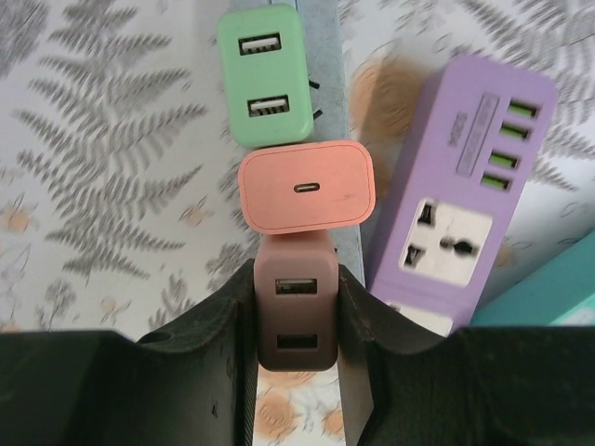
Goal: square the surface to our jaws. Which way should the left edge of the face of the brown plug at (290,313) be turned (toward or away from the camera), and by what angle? turn it 1° toward the camera
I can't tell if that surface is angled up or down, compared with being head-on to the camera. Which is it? down
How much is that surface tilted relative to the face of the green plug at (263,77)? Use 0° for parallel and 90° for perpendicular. 1°
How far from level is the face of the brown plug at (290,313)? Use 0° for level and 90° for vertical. 2°
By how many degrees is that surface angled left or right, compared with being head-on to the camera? 3° left
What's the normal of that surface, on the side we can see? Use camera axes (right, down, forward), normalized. [-0.03, 0.14, -0.99]
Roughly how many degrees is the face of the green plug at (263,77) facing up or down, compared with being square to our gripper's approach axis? 41° up
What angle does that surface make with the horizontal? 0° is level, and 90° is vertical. 1°
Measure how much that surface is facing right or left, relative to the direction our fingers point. 1° left
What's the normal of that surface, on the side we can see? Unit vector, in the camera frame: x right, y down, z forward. [-0.03, 0.16, -0.99]
